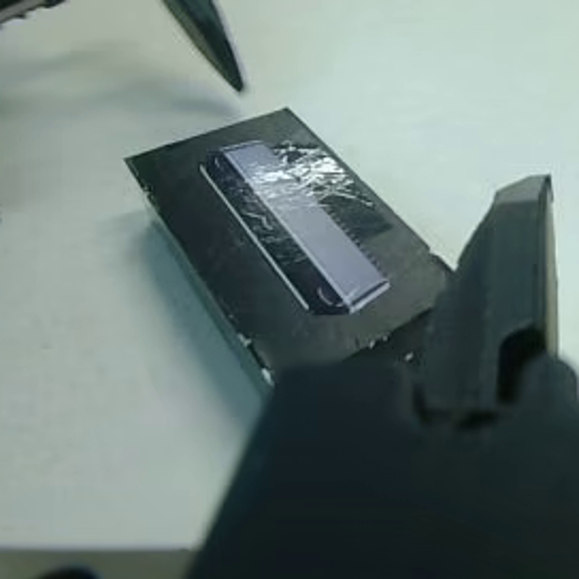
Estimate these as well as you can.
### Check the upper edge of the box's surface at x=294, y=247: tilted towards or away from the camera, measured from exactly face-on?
away from the camera

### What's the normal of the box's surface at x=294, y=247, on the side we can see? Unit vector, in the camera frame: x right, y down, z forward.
(-0.17, -0.66, -0.73)

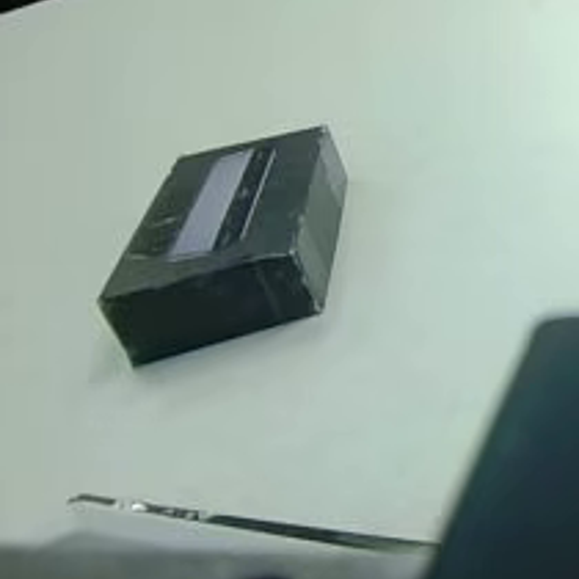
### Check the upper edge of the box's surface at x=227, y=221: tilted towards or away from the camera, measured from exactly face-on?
away from the camera

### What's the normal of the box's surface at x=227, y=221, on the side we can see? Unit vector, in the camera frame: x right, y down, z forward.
(-0.33, -0.82, -0.46)

